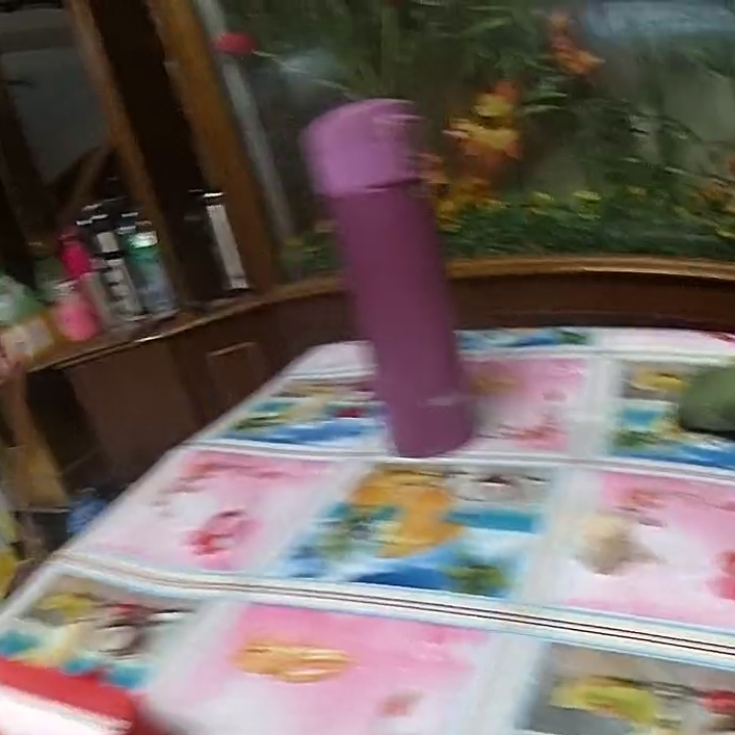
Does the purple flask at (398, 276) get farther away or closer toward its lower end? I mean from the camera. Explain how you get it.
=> Ends: lower (434, 455); upper (353, 103)
Axis, upper to lower (right, down, forward): x=0.21, y=0.93, z=0.30
Result: farther away
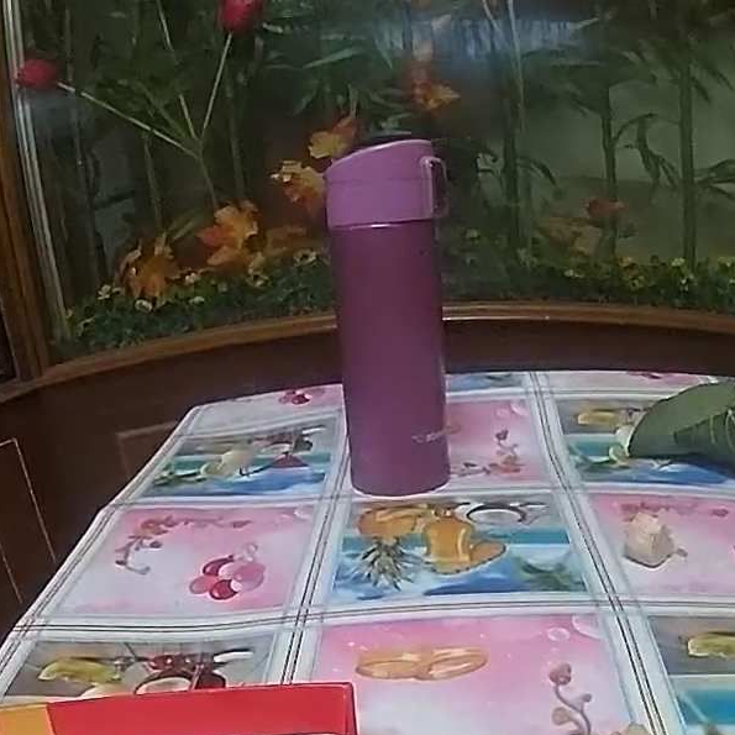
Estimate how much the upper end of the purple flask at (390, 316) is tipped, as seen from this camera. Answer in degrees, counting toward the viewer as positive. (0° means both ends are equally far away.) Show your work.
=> Ends: upper (378, 141); lower (403, 495)
Axis, lower to upper (right, down, forward): x=-0.09, y=-0.97, z=-0.24
Result: 10
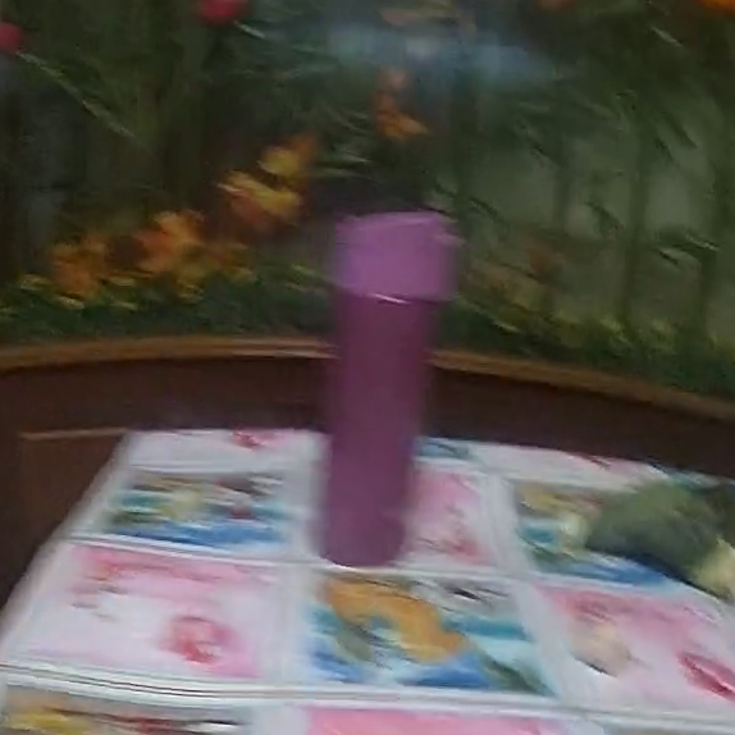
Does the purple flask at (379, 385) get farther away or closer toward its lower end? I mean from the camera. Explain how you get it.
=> Ends: lower (363, 567); upper (396, 207)
Axis, upper to lower (right, down, forward): x=-0.08, y=0.97, z=0.21
Result: farther away
